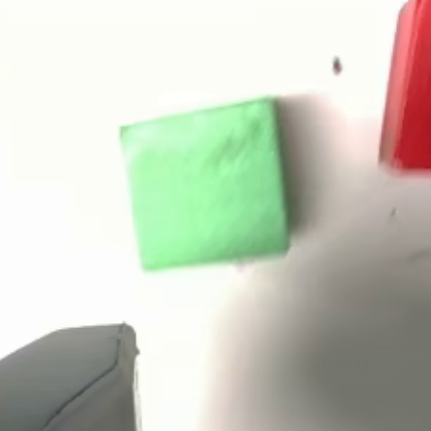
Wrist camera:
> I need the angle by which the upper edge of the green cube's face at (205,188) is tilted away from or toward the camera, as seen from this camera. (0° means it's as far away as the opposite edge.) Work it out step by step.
Normal (right, down, forward): x=-0.07, y=0.10, z=-0.99
Result: 4 degrees toward the camera.
